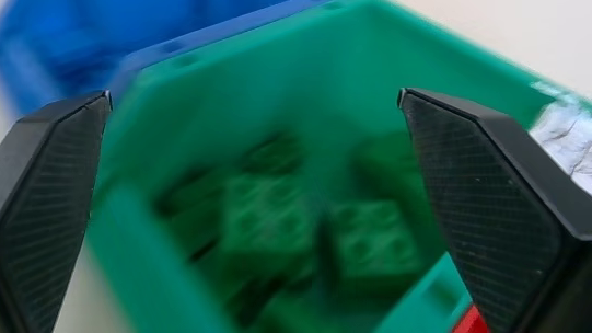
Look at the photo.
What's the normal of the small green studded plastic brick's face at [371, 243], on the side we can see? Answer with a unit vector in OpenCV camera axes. (0.17, -0.63, -0.76)
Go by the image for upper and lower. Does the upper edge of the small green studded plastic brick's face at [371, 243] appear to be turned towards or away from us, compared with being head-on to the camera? Away from us.
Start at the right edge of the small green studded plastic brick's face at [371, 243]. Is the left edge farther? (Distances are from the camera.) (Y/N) N
